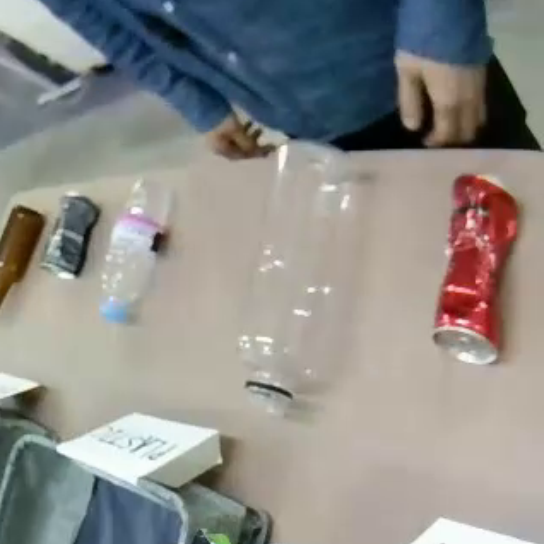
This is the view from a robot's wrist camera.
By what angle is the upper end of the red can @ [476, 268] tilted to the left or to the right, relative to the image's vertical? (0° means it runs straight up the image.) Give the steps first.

Ends: upper [488, 176]; lower [457, 359]
Result: right by 10°

